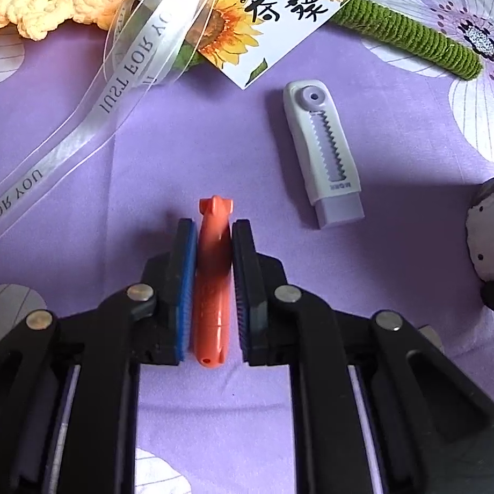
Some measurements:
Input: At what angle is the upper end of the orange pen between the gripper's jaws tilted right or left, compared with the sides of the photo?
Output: 2 deg right
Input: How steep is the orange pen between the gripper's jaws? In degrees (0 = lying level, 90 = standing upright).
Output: 7 deg
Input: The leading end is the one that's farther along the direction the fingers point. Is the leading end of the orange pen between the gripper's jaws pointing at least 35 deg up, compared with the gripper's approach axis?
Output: yep
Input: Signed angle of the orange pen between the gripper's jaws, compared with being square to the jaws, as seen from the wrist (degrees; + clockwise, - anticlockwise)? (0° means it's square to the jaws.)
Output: 3
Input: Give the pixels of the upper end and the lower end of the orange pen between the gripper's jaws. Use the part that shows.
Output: (216, 196) and (209, 367)
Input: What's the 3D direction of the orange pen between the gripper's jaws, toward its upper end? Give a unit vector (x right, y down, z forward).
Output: x=0.02, y=-1.00, z=0.08
